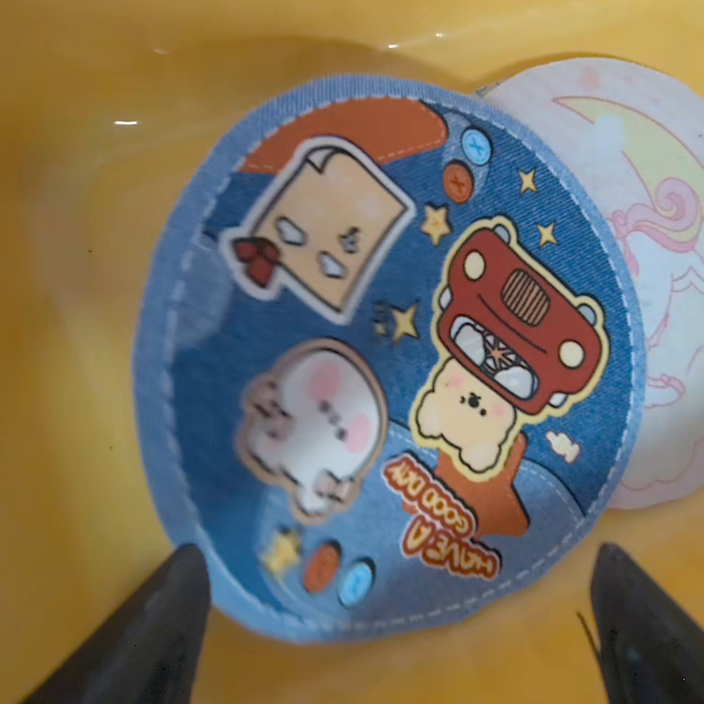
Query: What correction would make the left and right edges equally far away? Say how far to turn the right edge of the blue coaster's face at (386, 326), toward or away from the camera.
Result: Turn it 21° toward the camera.
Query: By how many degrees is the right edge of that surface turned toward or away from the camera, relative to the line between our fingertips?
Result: 22° away from the camera.
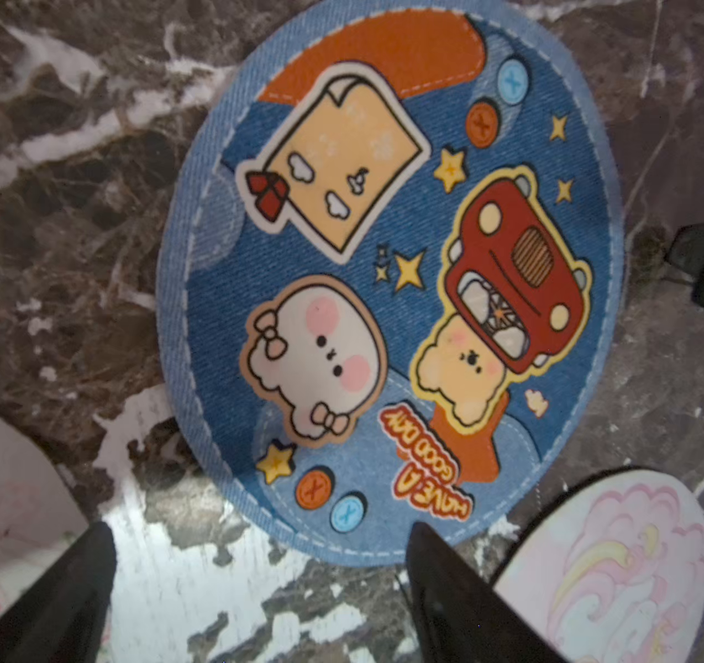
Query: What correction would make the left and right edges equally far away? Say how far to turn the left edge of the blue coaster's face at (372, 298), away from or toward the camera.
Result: Turn it 33° away from the camera.
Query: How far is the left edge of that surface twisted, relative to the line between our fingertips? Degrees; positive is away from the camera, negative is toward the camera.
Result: -17
